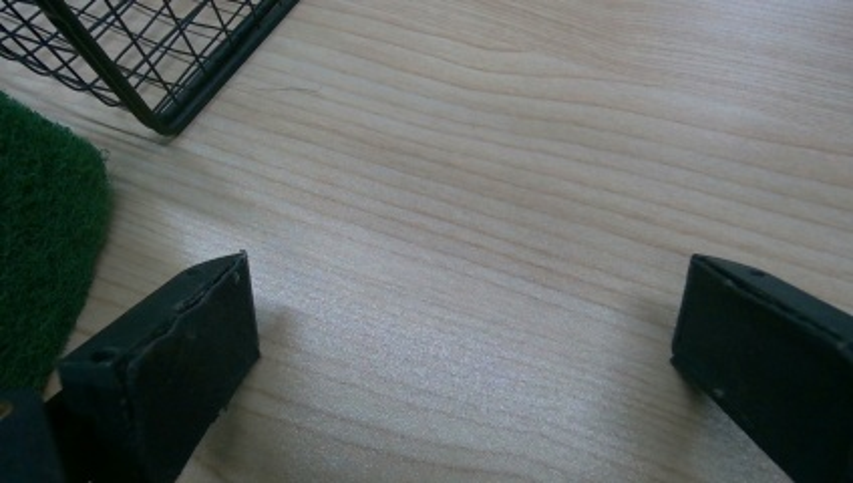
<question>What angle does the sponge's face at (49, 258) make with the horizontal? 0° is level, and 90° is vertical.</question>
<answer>87 degrees</answer>
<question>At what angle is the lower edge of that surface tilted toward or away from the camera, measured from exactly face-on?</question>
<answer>away from the camera by 3 degrees</answer>
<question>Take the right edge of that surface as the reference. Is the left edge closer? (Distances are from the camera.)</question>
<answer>yes</answer>
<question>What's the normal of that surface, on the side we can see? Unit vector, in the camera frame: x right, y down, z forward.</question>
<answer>(1.00, 0.03, 0.04)</answer>
